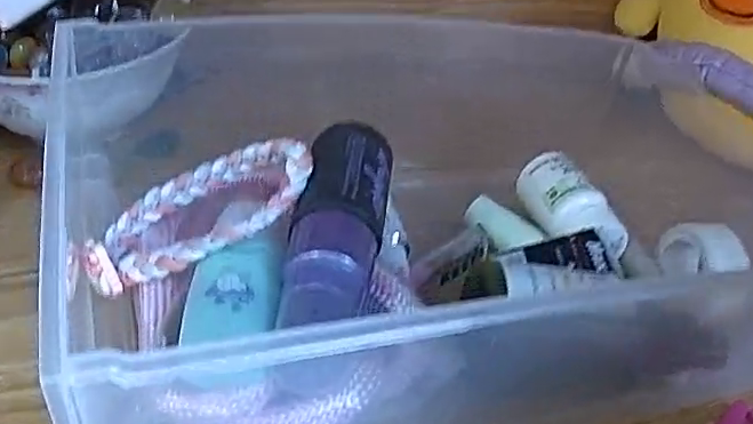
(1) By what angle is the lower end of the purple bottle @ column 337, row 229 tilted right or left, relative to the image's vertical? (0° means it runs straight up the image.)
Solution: 11 deg left.
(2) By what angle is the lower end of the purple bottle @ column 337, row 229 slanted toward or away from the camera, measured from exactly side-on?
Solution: 44 deg toward.
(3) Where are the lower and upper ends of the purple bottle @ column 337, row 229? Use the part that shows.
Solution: column 317, row 335 and column 359, row 123
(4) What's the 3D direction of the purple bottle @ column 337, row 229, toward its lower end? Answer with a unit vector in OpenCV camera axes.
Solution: x=-0.11, y=0.71, z=-0.70
